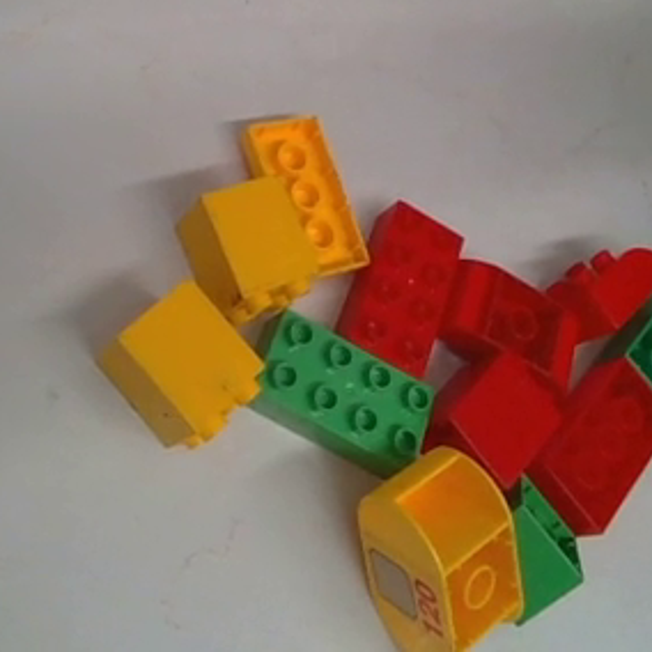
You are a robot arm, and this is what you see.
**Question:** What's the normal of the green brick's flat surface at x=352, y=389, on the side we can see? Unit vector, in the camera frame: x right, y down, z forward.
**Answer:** x=0.39, y=-0.23, z=-0.89

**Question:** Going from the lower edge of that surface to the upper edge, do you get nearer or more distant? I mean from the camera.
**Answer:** More distant

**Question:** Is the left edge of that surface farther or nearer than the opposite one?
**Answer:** Nearer

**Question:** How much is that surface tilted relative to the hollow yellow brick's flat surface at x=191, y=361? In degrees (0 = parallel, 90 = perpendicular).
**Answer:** 1 deg

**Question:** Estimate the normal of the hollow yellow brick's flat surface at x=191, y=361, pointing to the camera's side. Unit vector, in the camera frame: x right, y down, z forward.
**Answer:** x=0.40, y=-0.24, z=-0.88

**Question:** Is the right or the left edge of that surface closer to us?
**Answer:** Left

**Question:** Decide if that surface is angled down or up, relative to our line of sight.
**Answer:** Up

